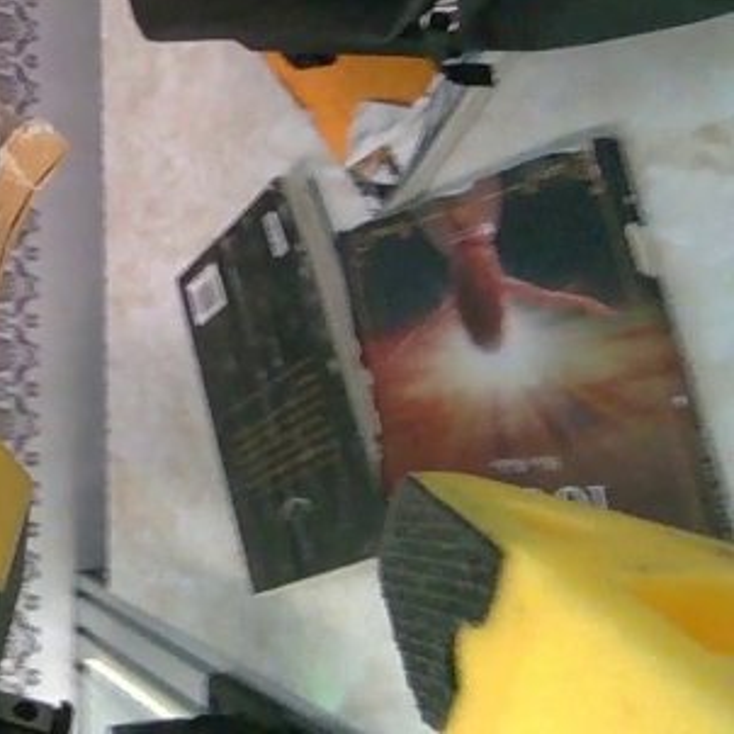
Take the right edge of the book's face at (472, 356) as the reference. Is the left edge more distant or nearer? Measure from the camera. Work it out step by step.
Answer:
Normal (right, down, forward): (-0.71, 0.04, -0.70)
Result: More distant
